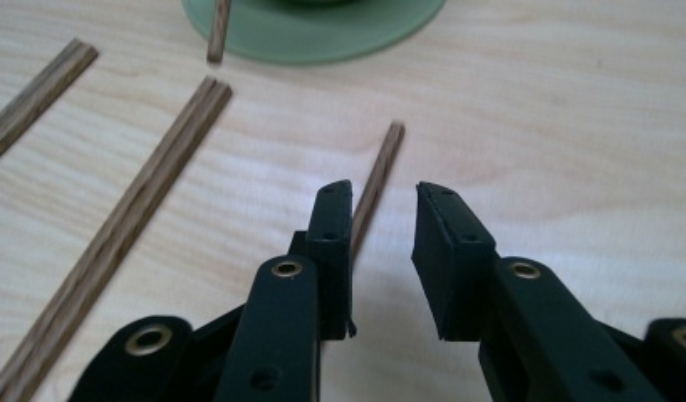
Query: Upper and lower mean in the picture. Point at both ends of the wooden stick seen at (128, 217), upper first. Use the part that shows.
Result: (220, 81) and (2, 399)
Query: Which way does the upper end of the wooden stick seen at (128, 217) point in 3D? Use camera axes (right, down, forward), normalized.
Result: (0.36, -0.85, 0.38)
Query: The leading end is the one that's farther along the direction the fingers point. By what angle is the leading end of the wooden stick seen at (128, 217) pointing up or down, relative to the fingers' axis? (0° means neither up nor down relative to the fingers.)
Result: 48° up.
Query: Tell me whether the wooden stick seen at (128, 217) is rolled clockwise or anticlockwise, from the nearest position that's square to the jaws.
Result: Clockwise.
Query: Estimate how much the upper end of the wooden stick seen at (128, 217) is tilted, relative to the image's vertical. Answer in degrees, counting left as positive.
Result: -35
